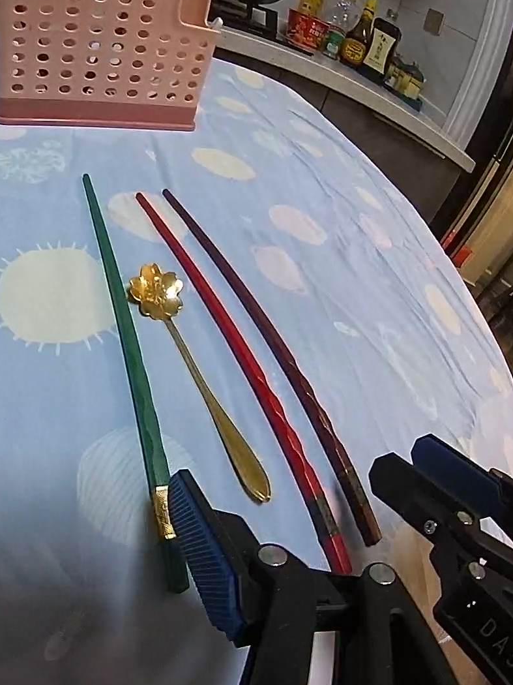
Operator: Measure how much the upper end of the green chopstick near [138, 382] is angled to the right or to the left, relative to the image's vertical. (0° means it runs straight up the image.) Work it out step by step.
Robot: Ends: upper [85, 174]; lower [176, 593]
Result: left by 12 deg
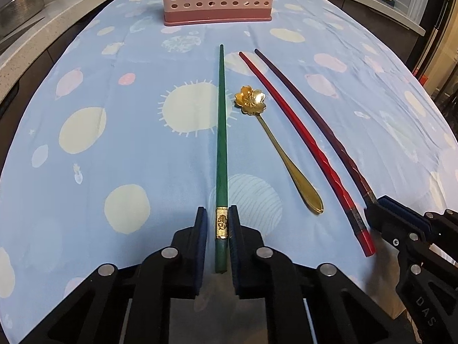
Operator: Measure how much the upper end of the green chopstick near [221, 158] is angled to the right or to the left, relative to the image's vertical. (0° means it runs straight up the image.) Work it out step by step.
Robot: Ends: upper [221, 44]; lower [220, 273]
Result: 0 deg
